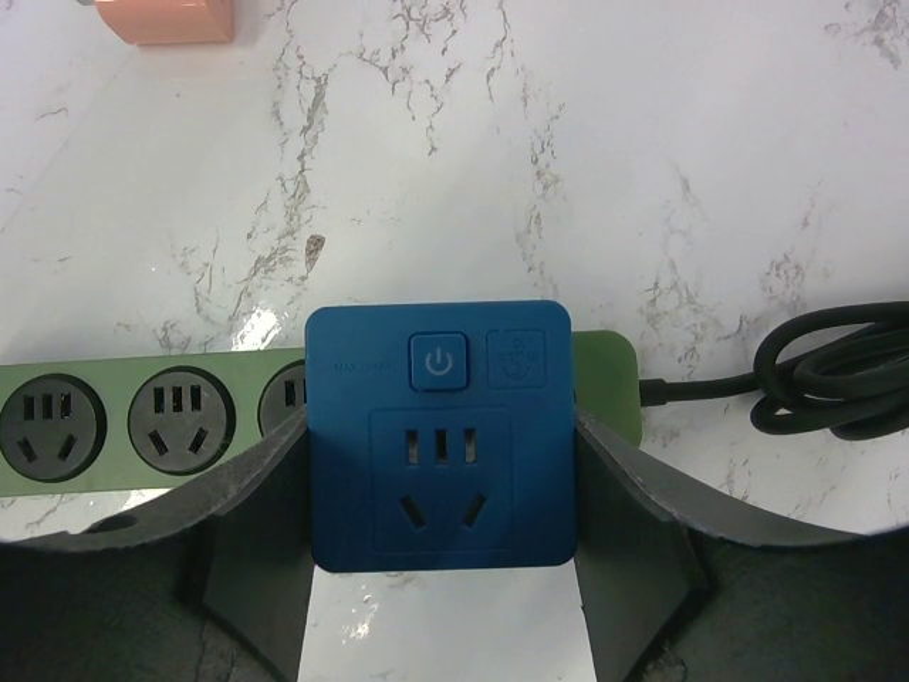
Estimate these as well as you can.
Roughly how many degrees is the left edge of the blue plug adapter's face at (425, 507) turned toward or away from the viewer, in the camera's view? 3° away from the viewer
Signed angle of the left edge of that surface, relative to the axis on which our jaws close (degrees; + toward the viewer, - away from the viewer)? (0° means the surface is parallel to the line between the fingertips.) 0
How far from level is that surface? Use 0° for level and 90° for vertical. 1°
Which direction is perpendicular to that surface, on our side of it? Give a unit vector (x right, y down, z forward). x=0.00, y=-0.07, z=-1.00
